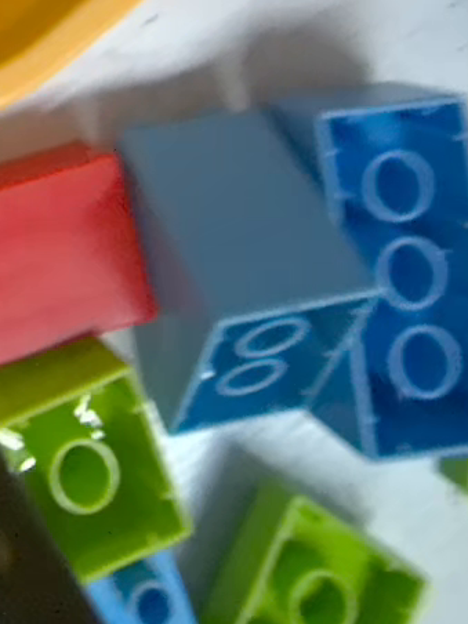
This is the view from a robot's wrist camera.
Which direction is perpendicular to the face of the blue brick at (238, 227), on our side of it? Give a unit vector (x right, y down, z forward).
x=0.26, y=-0.49, z=-0.83
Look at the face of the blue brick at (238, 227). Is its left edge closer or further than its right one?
closer
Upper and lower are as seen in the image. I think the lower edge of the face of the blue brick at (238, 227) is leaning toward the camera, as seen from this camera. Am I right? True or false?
true
